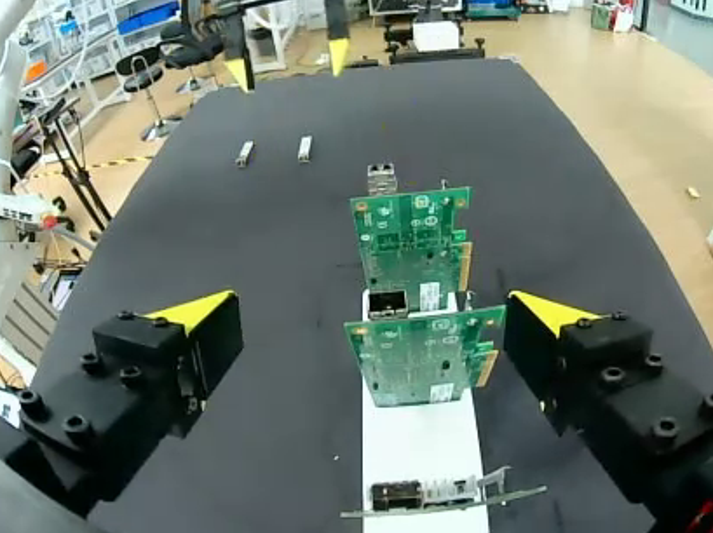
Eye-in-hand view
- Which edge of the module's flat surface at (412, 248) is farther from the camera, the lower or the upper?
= the lower edge
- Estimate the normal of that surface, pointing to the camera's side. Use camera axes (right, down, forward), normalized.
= (0.00, 0.78, -0.62)
